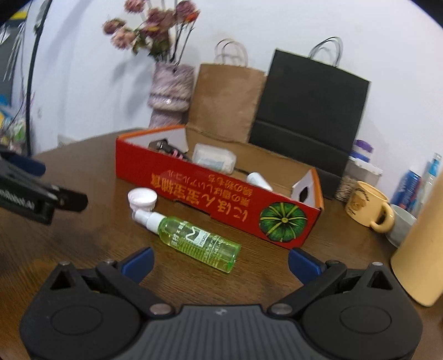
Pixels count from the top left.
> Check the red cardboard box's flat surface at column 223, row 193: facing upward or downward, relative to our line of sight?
Down.
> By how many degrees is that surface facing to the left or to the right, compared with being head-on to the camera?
23 degrees left.
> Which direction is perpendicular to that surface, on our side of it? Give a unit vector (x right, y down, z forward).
[-0.37, 0.33, -0.87]
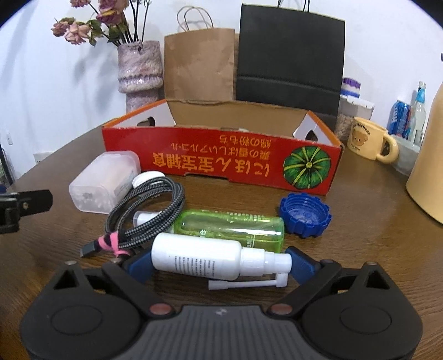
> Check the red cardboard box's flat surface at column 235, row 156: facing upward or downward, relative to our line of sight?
Down.
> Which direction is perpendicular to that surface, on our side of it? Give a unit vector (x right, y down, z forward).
[-0.20, 0.53, -0.82]
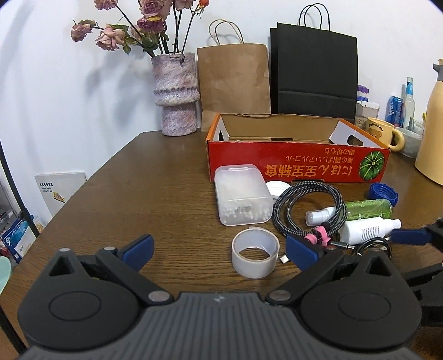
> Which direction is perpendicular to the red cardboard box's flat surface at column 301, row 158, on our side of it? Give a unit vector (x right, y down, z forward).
[-0.06, 0.53, -0.85]
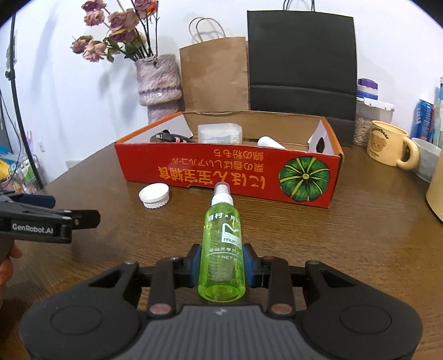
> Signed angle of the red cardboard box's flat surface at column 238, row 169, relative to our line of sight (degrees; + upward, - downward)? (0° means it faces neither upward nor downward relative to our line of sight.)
-29
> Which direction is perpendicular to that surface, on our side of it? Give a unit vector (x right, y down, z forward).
[-0.34, 0.51, -0.79]
